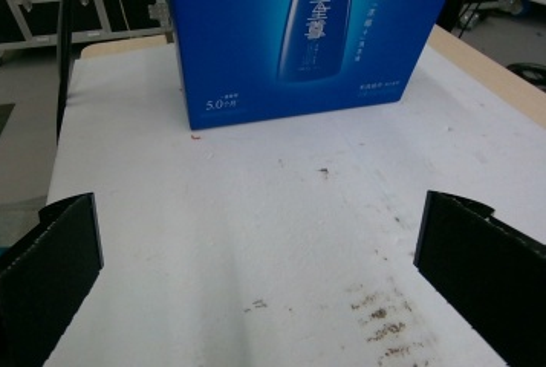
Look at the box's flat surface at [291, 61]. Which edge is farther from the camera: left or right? The right edge
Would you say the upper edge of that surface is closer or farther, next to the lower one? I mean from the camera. Closer
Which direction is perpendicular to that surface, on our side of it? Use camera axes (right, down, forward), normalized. x=0.28, y=0.73, z=-0.62
